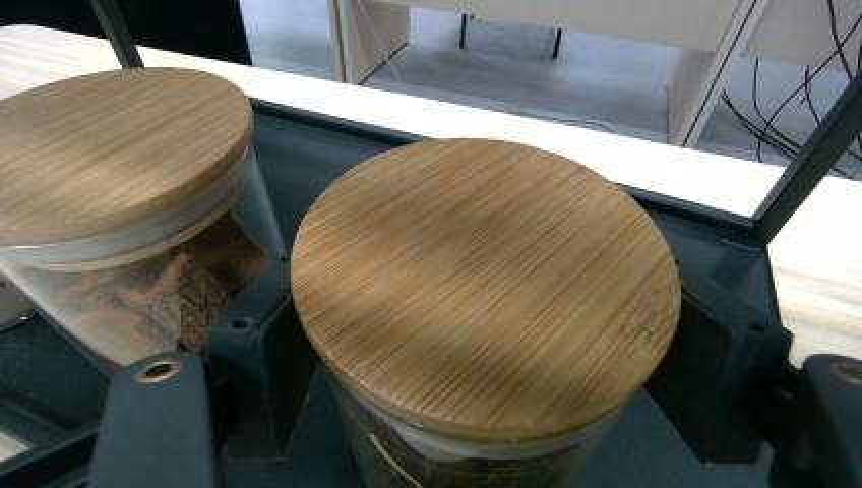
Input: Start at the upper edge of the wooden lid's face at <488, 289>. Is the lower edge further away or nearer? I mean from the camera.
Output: Nearer.
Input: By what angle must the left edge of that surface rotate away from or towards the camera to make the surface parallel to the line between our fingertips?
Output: Turn it 1 deg away from the camera.
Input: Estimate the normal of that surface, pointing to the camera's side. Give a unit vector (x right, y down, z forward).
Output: (0.03, -0.69, -0.73)
